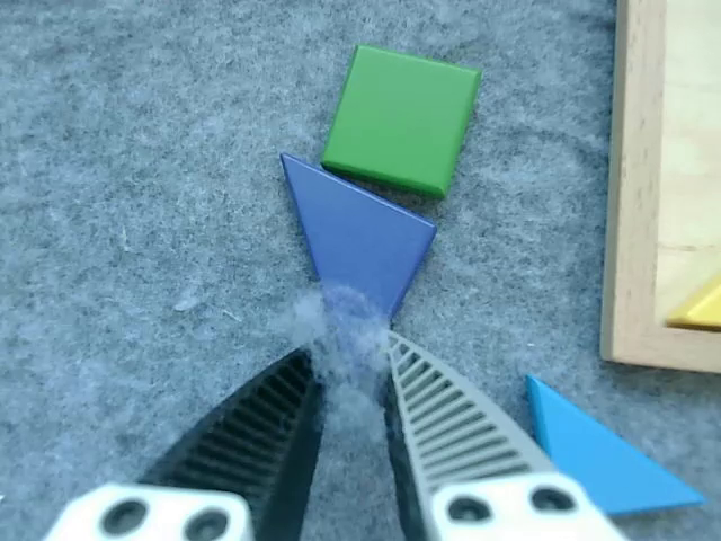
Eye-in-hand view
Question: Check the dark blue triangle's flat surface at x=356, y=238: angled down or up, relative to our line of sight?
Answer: up

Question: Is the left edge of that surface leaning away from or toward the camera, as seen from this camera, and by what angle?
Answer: away by 7°

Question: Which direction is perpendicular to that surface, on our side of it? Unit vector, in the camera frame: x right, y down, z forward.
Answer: [-0.12, -0.12, -0.99]

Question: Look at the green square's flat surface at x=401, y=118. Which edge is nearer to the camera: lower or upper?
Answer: lower

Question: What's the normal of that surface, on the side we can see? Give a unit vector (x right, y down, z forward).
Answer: [-0.10, -0.13, -0.99]

